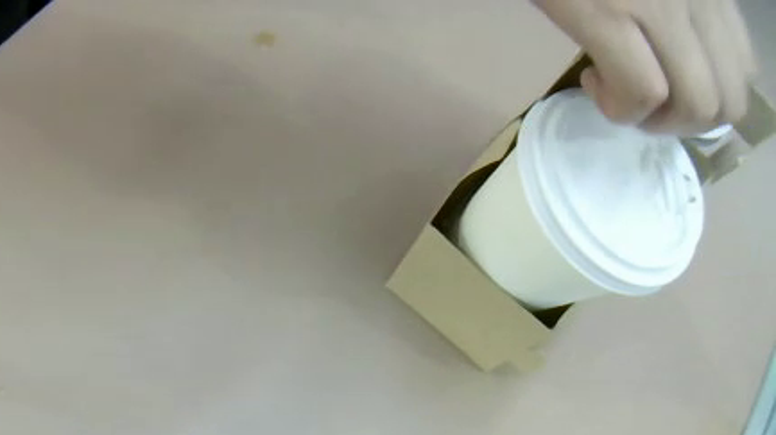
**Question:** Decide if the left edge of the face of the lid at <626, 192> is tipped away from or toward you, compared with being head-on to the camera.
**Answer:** toward me

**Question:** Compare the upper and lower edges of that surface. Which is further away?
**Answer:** the upper edge

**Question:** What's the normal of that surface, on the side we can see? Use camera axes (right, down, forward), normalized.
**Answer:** (0.19, -0.37, -0.91)

